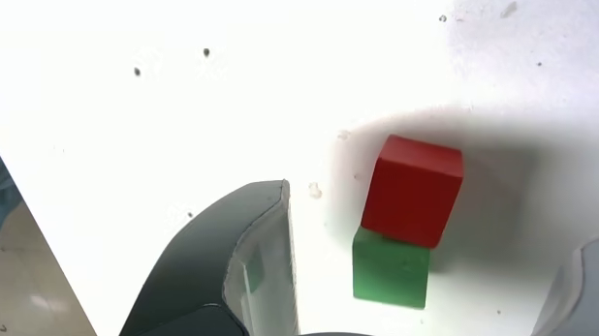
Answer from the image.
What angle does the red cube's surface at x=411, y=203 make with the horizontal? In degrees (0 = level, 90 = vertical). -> 2°
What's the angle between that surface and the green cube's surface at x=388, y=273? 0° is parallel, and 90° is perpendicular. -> 2°
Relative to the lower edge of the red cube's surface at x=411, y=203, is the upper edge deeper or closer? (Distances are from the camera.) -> closer
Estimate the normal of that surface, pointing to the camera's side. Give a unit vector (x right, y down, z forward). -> x=-0.32, y=0.32, z=-0.89
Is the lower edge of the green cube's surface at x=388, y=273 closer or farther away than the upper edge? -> farther away
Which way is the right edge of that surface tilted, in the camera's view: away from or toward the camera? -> toward
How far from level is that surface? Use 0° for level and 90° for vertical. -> 3°
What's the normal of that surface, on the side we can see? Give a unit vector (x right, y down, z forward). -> x=-0.33, y=0.28, z=-0.90
